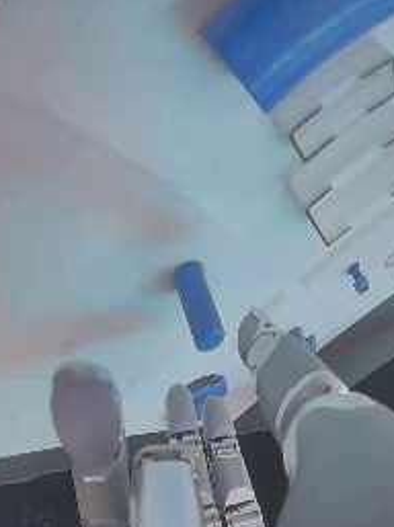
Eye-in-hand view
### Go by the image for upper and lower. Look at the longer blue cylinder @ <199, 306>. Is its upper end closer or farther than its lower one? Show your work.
Ends: upper <184, 263>; lower <214, 348>
Axis, lower to upper (right, down, forward): (-0.31, -0.67, 0.68)
Result: farther

